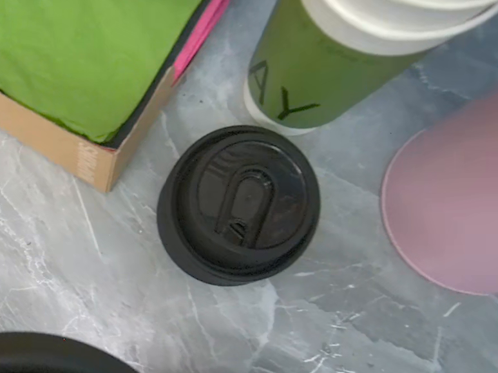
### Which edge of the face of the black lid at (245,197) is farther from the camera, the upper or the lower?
The upper edge

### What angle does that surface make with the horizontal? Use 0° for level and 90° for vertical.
5 deg

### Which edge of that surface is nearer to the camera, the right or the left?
The left edge

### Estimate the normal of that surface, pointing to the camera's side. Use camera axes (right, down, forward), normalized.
(0.41, -0.29, -0.86)

